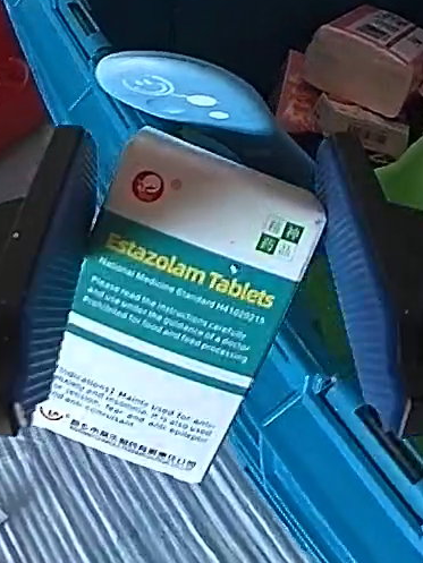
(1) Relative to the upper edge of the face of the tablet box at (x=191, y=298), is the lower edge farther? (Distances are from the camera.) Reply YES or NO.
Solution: YES
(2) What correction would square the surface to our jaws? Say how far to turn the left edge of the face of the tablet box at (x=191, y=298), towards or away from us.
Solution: Turn it towards us by 4 degrees.
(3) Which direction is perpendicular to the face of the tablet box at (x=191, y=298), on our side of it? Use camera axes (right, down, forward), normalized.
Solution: (-0.03, 0.25, -0.97)
